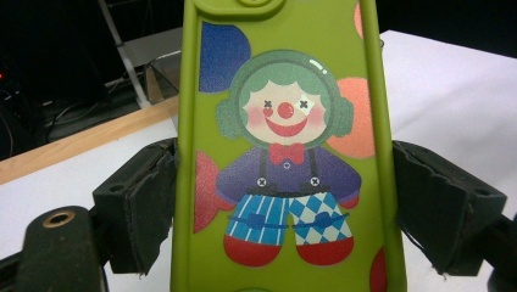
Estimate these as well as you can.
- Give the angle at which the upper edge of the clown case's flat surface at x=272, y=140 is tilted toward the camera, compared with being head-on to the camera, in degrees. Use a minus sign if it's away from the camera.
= -12
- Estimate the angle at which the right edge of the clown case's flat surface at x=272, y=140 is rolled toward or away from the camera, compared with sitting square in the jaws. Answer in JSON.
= {"direction": "toward", "degrees": 1}
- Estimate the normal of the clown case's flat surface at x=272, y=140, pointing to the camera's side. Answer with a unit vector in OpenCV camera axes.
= [-0.01, -0.18, -0.98]
